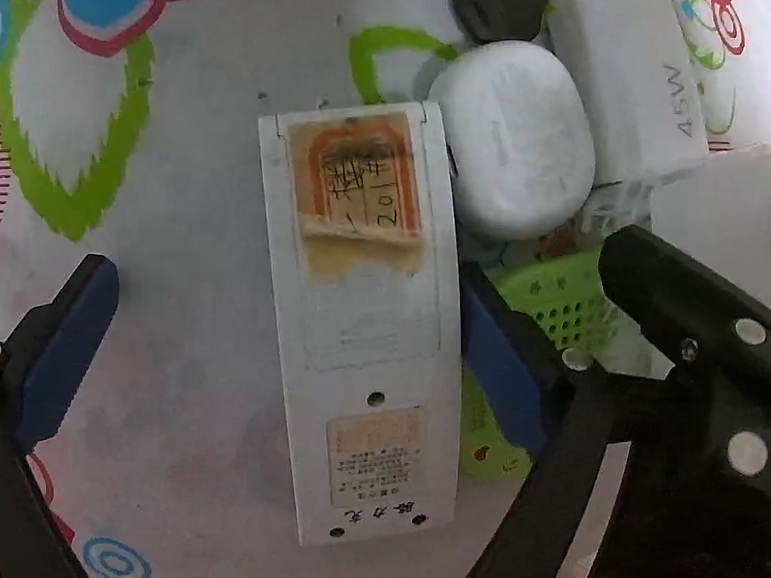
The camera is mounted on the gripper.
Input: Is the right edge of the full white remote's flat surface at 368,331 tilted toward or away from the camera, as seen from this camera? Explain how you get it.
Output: Normal (right, down, forward): (0.20, 0.19, -0.96)
Result: Away.
